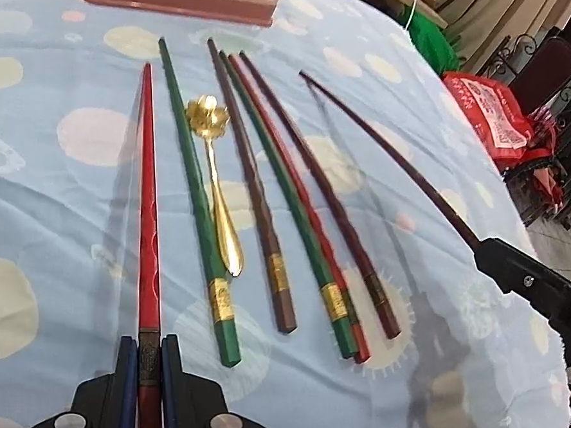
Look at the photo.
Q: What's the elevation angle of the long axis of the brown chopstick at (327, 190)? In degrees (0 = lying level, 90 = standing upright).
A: 0°
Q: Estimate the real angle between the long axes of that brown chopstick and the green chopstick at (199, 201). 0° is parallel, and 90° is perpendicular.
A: 9°
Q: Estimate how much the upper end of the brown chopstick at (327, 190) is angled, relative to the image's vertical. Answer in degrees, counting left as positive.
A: 29
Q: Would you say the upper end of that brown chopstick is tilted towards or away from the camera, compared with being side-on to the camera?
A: away from the camera
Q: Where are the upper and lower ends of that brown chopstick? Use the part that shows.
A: (240, 52) and (395, 337)
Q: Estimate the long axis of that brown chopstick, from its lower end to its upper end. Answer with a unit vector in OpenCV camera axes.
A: (-0.40, -0.83, 0.38)
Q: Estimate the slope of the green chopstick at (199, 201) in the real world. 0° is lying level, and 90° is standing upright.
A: 1°
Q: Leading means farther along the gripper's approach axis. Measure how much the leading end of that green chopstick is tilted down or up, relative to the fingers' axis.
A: 45° up
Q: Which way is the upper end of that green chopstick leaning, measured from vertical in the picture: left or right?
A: left
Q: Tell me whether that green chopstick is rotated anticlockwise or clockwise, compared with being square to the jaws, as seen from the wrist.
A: anticlockwise
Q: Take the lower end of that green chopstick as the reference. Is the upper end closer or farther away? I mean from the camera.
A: farther away
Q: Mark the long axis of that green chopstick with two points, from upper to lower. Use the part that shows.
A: (160, 38) and (231, 366)
